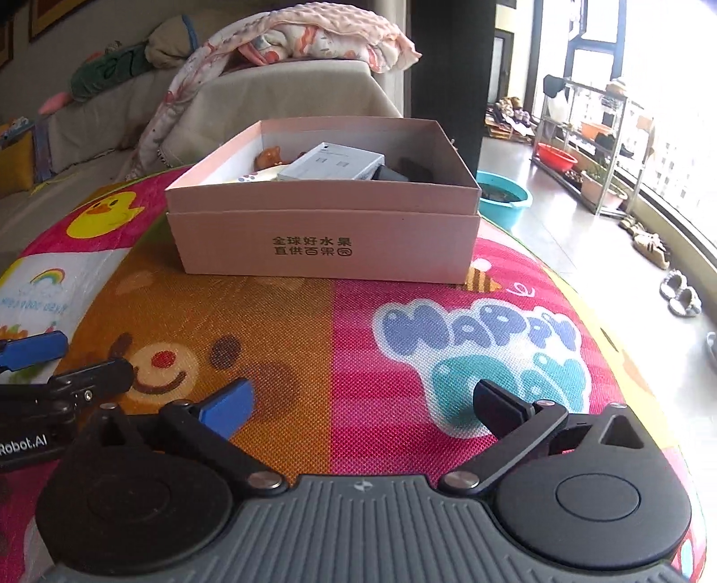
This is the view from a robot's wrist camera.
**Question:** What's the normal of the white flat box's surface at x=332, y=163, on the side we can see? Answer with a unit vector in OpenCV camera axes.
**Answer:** x=-0.13, y=-0.61, z=-0.78

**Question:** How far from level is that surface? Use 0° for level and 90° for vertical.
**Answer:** 15 degrees

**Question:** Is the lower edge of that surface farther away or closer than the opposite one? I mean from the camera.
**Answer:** Closer

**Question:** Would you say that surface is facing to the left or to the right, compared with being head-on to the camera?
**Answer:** To the left

